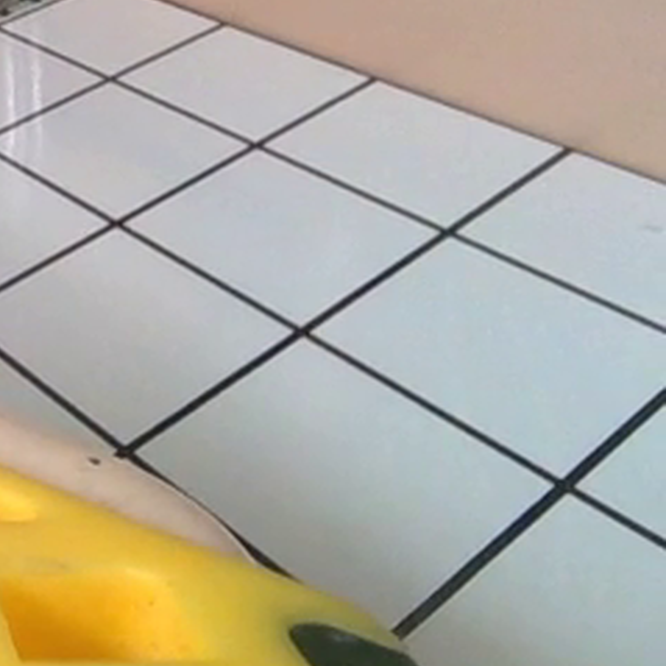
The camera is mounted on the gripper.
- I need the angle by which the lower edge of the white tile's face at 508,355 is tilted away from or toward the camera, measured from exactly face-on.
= 50° toward
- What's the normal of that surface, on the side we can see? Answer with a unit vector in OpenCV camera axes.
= (0.14, -0.75, -0.64)
